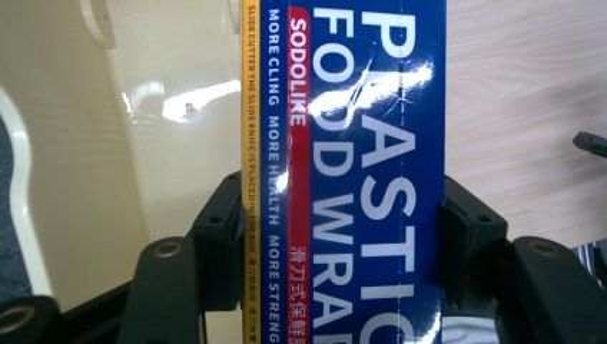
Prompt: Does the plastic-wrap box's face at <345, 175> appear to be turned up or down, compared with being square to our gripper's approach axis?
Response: up

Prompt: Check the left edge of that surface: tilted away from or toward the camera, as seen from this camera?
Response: toward the camera

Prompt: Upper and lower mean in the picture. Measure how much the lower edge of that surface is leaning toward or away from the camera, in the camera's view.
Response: away from the camera by 1 deg

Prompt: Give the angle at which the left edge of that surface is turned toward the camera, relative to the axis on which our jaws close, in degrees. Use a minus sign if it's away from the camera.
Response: 6

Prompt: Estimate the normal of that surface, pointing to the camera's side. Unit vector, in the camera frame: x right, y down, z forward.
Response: (0.10, 0.01, -1.00)

